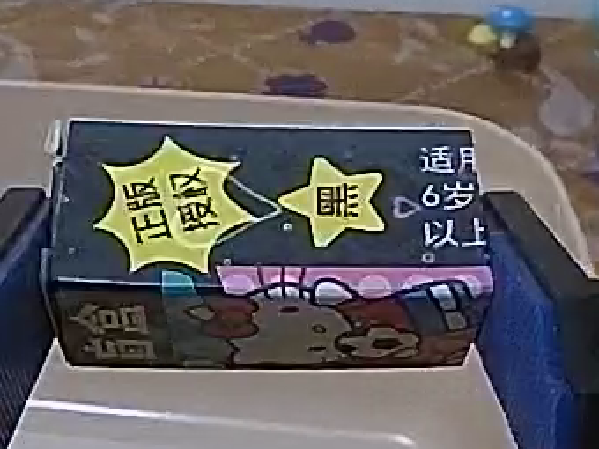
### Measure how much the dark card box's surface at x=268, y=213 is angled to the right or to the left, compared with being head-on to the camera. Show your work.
Normal (right, down, forward): (0.03, -0.60, -0.80)
Result: 1° to the right

